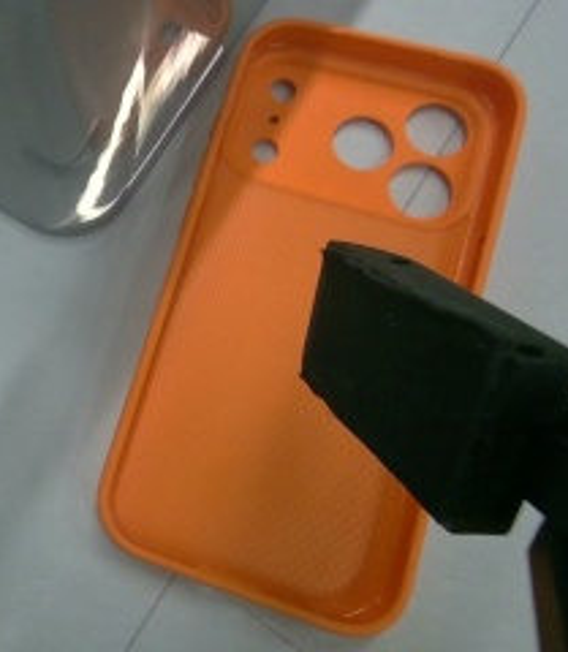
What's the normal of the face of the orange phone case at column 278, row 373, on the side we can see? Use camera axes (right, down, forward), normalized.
x=0.27, y=-0.22, z=-0.94
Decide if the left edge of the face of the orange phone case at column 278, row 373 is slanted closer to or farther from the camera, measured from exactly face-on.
Closer to the camera.
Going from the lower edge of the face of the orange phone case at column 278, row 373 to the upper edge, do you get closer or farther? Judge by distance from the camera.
Farther.
